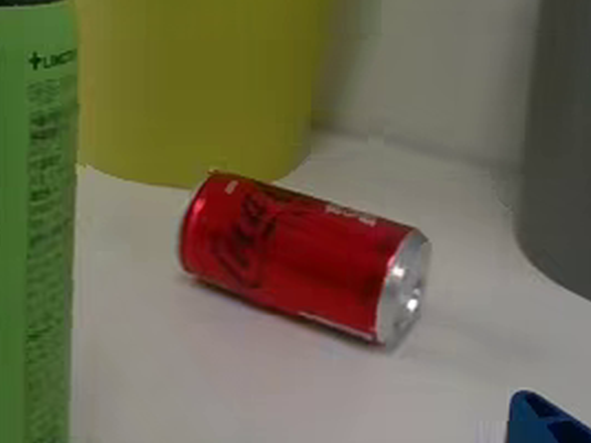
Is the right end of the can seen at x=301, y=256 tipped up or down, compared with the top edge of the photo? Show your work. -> Ends: right x=423, y=297; left x=184, y=216
Result: Down.
